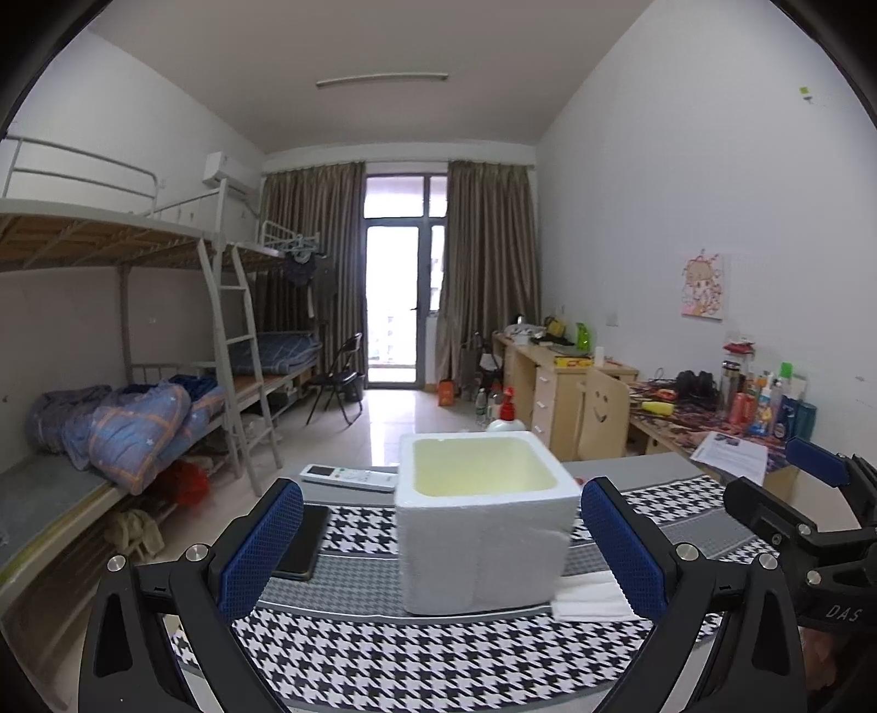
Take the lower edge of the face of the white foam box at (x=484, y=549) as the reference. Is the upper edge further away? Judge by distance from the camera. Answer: no
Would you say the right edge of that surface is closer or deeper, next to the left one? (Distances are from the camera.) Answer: deeper
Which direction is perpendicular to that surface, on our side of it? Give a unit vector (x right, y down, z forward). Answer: x=0.08, y=0.16, z=-0.98
